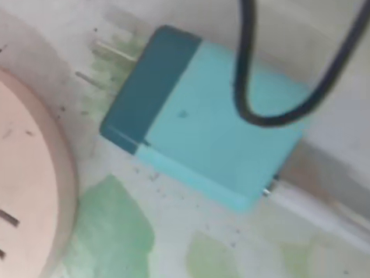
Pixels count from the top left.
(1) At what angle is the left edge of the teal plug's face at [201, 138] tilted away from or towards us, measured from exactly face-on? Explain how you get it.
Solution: Normal (right, down, forward): [0.01, 0.10, -0.99]
Result: 2° towards us.
